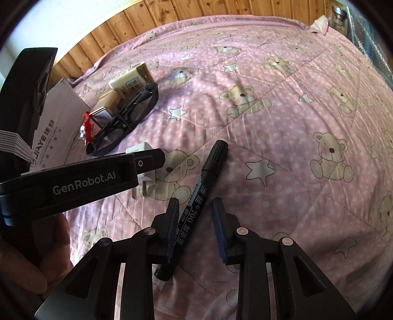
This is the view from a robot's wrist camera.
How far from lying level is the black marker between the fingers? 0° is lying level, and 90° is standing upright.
0 degrees
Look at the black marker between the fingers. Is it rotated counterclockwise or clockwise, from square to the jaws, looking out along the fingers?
clockwise
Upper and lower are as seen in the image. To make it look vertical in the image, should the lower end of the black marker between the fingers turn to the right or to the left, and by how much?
turn it 23 degrees to the right
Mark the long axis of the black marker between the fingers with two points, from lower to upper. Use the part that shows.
<163, 281> and <221, 140>
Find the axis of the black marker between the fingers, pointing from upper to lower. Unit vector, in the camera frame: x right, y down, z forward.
[-0.37, 0.86, -0.36]
